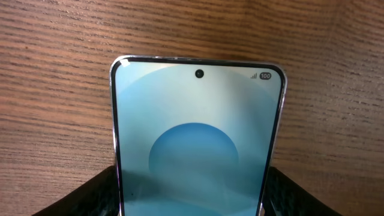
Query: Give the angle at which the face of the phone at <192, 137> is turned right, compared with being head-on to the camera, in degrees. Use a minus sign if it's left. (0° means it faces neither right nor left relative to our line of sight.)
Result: 1
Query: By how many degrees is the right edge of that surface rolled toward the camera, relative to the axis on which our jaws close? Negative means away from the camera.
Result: -1
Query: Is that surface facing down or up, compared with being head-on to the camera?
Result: Down
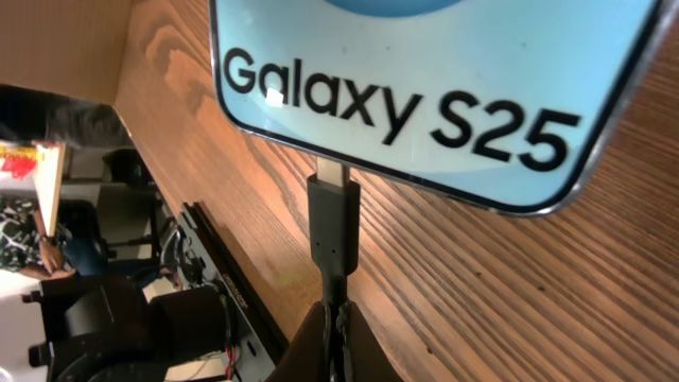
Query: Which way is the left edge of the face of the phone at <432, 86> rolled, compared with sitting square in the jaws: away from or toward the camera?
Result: Away
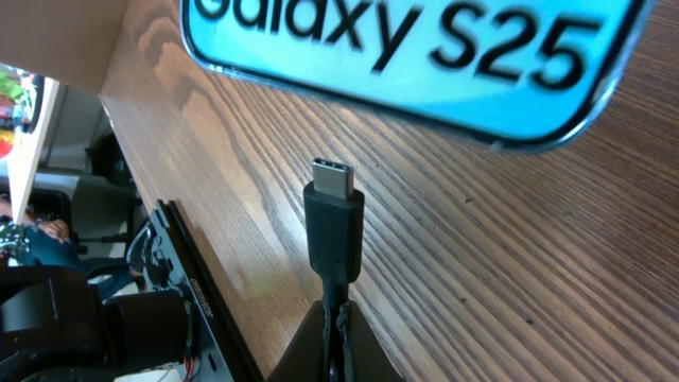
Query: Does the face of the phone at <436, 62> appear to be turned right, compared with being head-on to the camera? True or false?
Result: False
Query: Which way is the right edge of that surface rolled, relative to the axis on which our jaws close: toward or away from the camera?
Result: Toward
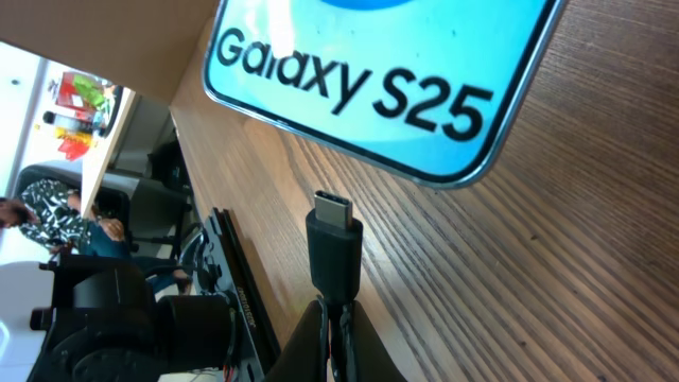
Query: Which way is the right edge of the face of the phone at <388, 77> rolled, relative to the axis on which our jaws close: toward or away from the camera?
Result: Toward
